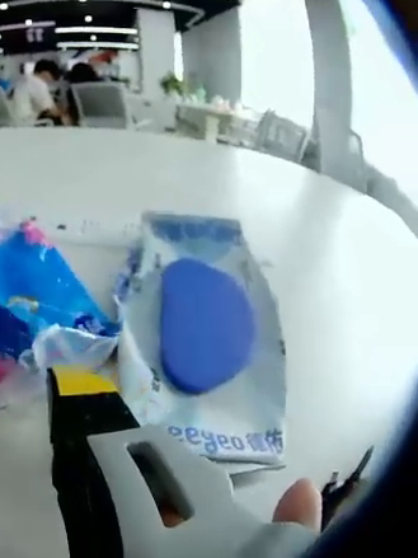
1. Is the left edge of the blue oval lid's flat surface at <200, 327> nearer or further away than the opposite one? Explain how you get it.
Normal (right, down, forward): (0.31, -0.71, -0.63)
Result: nearer
